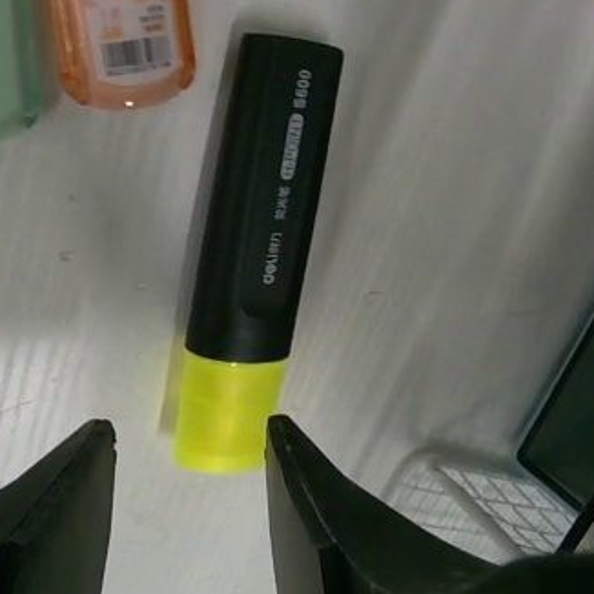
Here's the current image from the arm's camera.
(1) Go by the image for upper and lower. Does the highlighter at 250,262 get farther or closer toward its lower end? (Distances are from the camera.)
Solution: Farther.
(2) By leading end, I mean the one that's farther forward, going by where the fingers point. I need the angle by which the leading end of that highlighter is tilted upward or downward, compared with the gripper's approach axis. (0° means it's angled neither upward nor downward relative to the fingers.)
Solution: 59 deg up.
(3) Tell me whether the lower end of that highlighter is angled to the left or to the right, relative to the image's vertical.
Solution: Left.
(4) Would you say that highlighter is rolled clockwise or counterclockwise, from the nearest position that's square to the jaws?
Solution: CW.
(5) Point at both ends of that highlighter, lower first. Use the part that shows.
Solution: 208,474 and 295,37
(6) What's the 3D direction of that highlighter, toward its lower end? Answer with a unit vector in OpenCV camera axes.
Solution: [-0.21, 0.95, 0.25]
